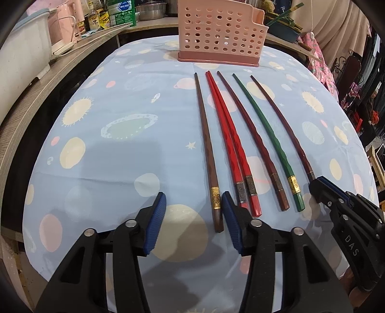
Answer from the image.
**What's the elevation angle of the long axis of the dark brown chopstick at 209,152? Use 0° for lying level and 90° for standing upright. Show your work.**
Ends: upper 195,72; lower 218,232
Axis, lower to upper (right, down, forward): (-0.07, -0.86, 0.51)
Up: (0.02, -0.50, -0.87)
Result: 1 deg

